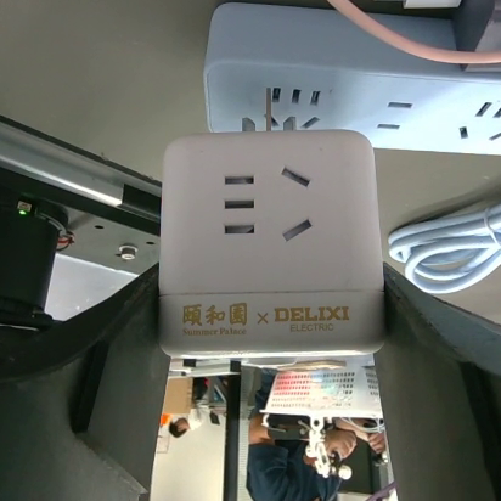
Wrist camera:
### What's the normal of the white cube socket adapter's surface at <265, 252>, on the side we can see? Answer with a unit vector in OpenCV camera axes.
[-0.08, -0.18, -0.98]

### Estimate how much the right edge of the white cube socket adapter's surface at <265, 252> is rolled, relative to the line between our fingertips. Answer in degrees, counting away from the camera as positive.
-1

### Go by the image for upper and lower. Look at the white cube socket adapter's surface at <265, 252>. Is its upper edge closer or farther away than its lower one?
farther away

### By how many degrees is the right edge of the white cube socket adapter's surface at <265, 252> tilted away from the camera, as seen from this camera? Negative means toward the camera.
-3

